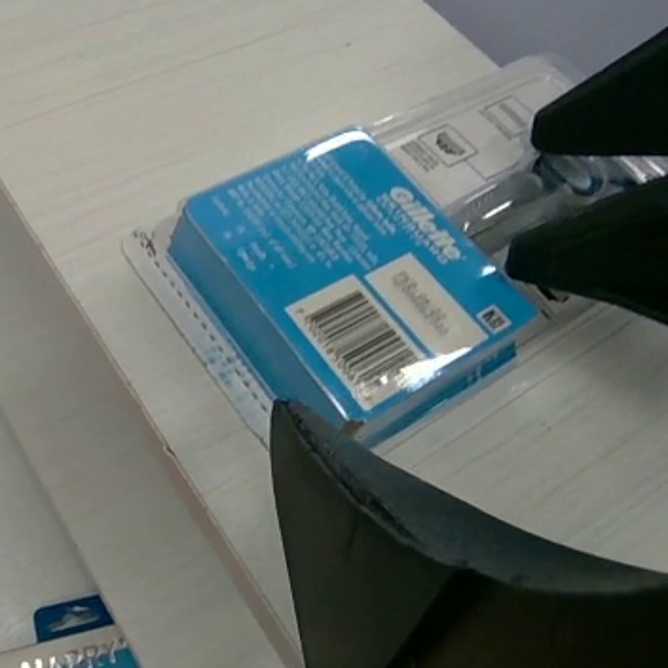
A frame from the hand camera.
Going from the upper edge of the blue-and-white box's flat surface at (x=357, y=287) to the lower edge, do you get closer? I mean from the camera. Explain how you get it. Normal (right, down, forward): [0.31, -0.50, -0.81]
Result: yes
